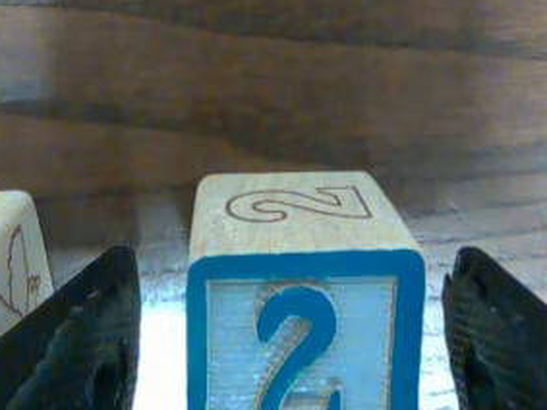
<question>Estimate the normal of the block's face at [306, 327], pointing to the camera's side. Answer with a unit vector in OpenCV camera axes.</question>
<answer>x=0.07, y=0.34, z=-0.94</answer>
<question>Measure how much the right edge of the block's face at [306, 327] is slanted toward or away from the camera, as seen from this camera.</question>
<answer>8 deg away.</answer>
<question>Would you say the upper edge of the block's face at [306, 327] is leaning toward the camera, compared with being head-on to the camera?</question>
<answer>Yes.</answer>
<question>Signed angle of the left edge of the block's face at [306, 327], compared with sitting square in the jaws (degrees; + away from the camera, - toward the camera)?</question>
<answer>-6</answer>
